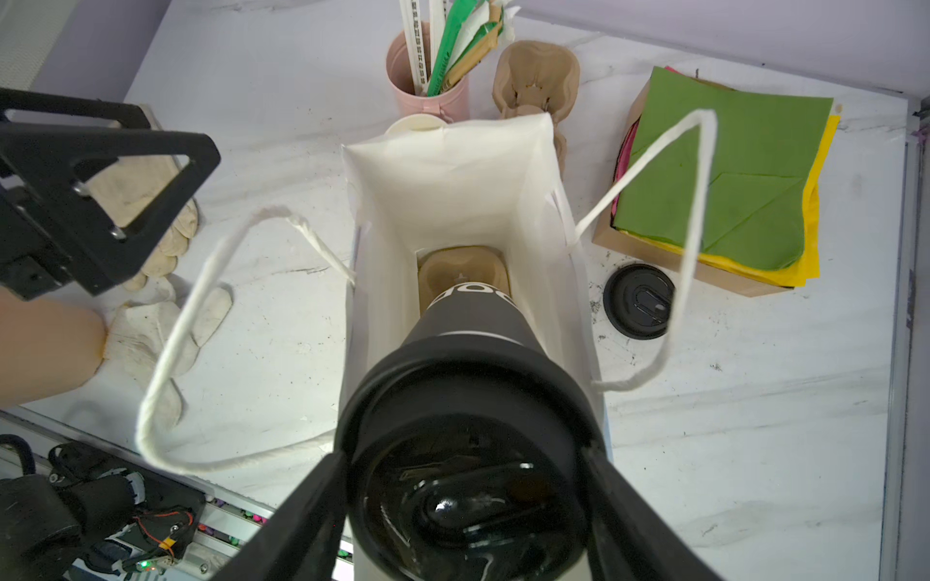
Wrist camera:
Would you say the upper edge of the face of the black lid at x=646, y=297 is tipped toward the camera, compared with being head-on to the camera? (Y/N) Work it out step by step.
Normal (right, down, forward): [0.02, -0.19, -0.98]
Result: N

